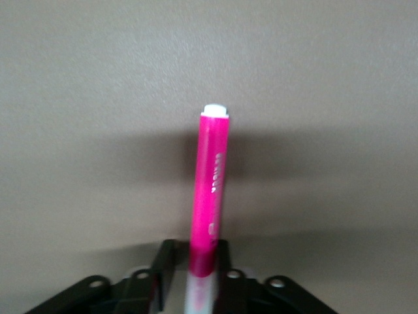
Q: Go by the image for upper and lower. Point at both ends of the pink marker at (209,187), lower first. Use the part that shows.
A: (201,277) and (215,104)
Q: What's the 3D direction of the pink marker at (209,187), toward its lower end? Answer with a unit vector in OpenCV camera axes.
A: x=-0.08, y=0.98, z=0.16
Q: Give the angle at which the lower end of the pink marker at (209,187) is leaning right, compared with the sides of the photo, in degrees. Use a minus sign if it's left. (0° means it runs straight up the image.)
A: -5
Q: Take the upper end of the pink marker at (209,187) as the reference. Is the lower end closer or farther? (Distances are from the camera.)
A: farther
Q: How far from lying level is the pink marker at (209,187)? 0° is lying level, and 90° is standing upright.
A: 1 degree
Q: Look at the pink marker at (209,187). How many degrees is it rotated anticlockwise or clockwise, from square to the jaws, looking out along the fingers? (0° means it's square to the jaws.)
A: 6 degrees clockwise
